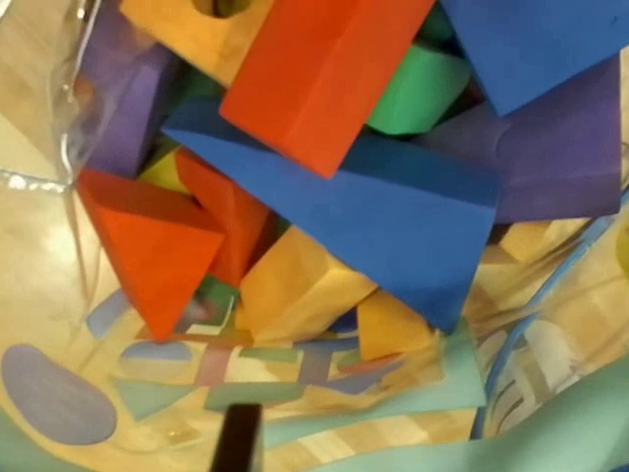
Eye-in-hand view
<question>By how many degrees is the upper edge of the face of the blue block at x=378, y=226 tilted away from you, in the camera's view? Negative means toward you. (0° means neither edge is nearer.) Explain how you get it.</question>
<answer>Normal (right, down, forward): (-0.26, 0.45, -0.85)
Result: -27</answer>
